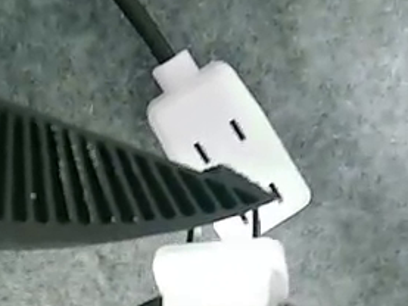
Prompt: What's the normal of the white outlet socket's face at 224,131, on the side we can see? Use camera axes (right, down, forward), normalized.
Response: (0.06, 0.14, -0.99)

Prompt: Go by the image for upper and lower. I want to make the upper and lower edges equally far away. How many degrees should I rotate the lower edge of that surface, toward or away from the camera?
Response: turn it toward the camera by 6 degrees

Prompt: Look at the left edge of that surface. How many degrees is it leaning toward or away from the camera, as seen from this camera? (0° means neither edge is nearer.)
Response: toward by 5 degrees

